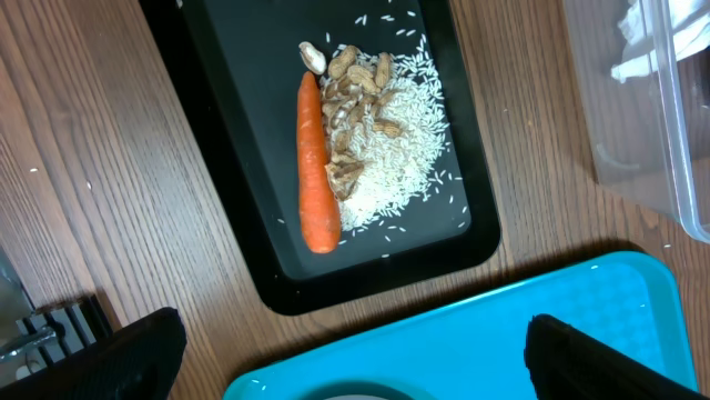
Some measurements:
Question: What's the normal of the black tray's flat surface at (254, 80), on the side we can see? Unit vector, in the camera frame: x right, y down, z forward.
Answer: x=-0.02, y=0.24, z=-0.97

